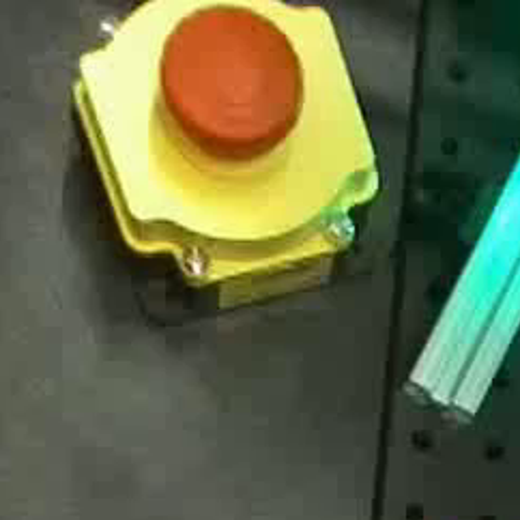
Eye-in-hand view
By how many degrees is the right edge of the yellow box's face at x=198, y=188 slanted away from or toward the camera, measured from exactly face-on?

toward by 4°

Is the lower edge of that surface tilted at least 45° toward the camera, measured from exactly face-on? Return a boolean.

false

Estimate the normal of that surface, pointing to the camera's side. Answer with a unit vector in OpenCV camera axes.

[-0.03, -0.32, -0.95]

